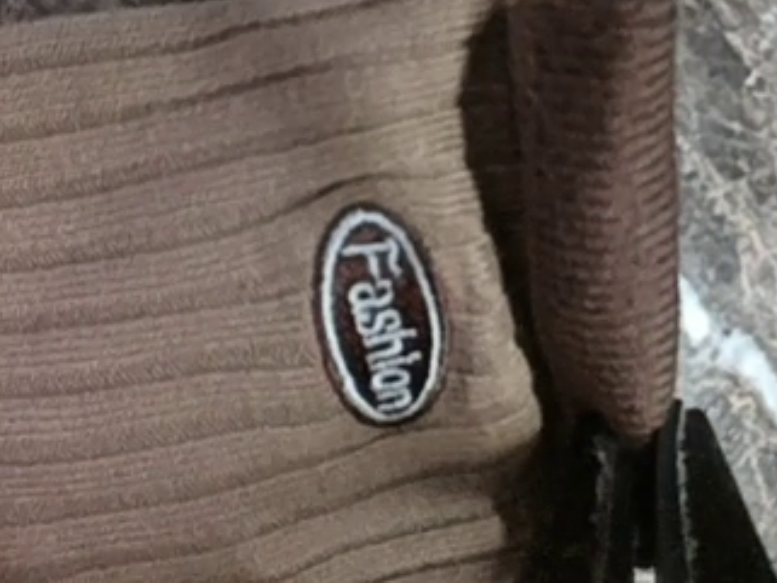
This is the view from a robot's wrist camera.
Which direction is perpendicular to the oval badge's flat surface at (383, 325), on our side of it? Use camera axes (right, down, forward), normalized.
[0.33, 0.23, -0.92]

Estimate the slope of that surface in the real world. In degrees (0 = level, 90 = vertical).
4 degrees

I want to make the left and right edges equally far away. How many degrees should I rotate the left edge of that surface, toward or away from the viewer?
Turn it away from the viewer by 19 degrees

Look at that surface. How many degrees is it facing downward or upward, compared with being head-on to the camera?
Downward by 16 degrees

